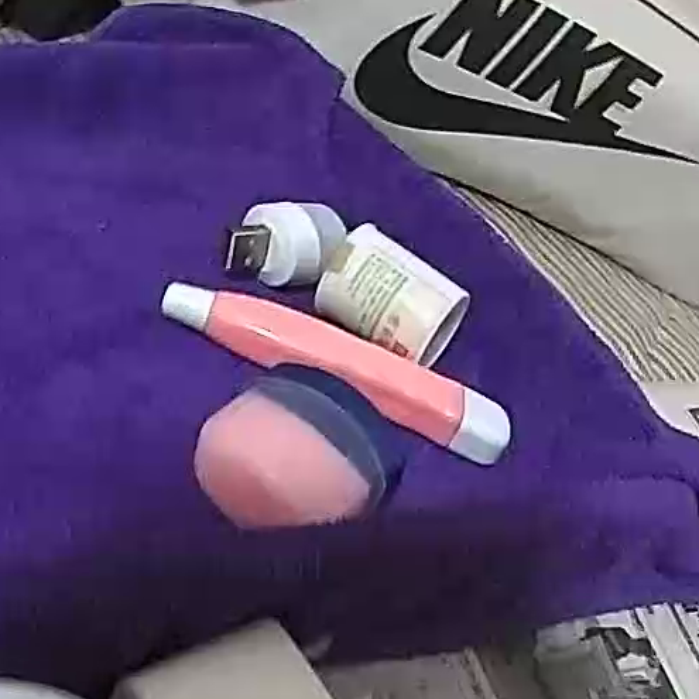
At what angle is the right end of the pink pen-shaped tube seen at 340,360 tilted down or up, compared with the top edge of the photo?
23° down

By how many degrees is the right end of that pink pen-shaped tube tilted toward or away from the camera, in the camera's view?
4° away from the camera

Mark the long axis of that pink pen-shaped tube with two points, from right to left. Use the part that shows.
508,441 and 165,293

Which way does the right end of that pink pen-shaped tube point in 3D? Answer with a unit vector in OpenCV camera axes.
(0.93, 0.36, 0.07)

